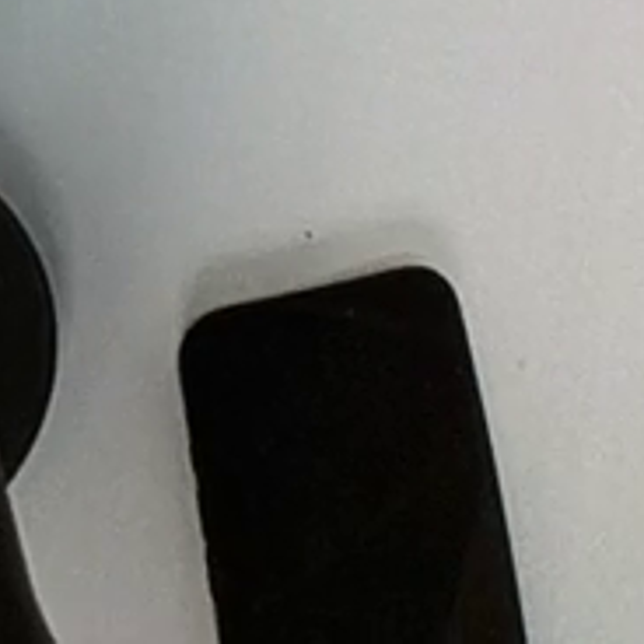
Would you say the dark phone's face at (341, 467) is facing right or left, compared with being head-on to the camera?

Right

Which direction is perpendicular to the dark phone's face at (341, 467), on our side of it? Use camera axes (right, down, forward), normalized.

(0.23, -0.22, -0.95)

